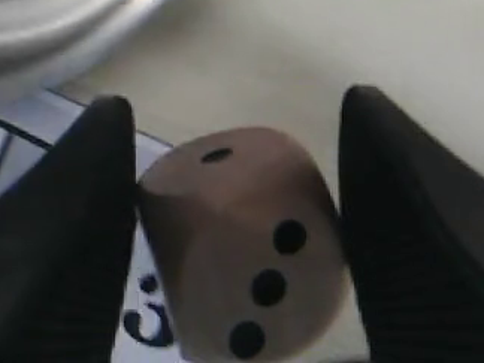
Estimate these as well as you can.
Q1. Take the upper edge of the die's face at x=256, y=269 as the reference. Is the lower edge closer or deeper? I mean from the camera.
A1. deeper

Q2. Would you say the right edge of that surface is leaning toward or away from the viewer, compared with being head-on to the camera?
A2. away from the viewer

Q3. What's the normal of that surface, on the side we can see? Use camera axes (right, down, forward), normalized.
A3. x=0.34, y=0.28, z=-0.90

